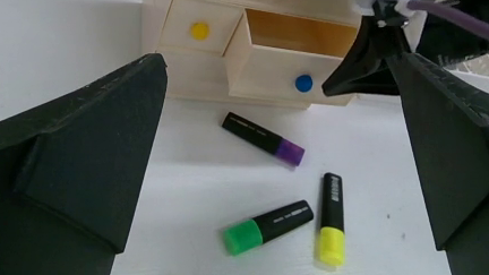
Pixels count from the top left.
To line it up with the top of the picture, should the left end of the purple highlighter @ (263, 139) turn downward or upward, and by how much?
Turn it down by 28 degrees
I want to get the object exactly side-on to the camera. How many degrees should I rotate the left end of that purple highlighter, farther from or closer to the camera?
Turn it farther from the camera by 3 degrees
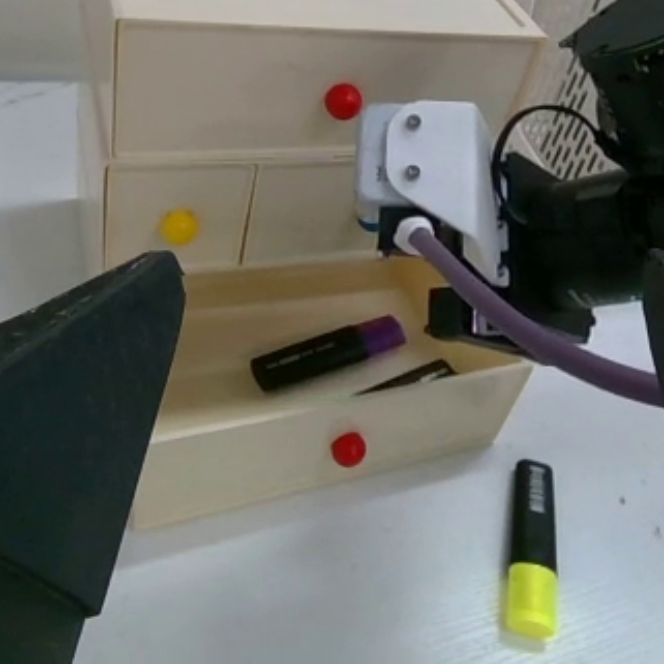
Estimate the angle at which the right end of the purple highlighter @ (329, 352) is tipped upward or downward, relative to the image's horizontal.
Up by 19 degrees
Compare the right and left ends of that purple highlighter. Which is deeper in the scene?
Right
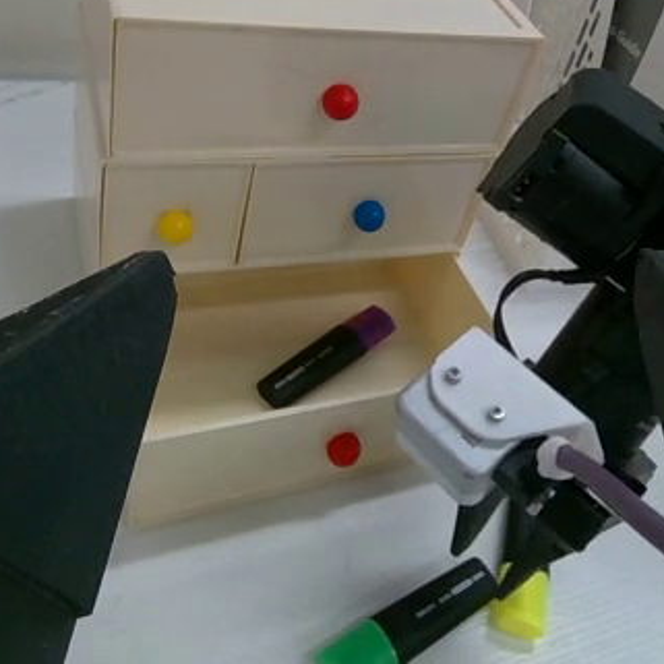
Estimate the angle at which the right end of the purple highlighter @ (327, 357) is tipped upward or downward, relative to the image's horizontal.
Up by 35 degrees
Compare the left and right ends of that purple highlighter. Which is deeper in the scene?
Right
